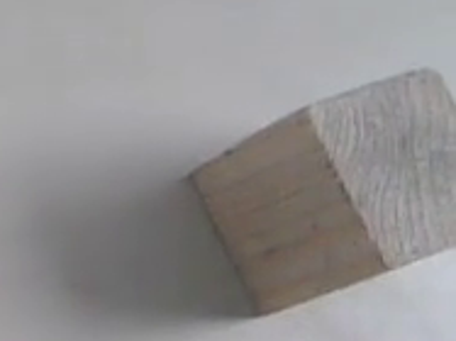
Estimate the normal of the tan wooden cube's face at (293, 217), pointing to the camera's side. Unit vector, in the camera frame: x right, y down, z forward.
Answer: [-0.71, 0.25, -0.66]
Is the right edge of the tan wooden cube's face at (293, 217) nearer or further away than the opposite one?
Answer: Nearer
